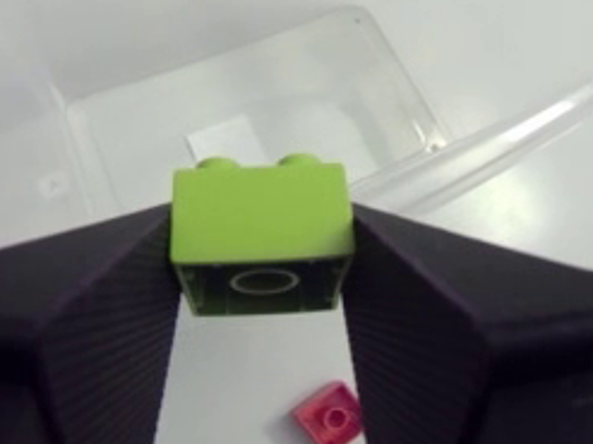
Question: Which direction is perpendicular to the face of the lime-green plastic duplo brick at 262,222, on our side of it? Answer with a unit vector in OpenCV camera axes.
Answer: (0.03, -0.23, -0.97)

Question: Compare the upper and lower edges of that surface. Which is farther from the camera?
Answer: upper

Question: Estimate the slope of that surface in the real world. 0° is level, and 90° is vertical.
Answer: 7 degrees

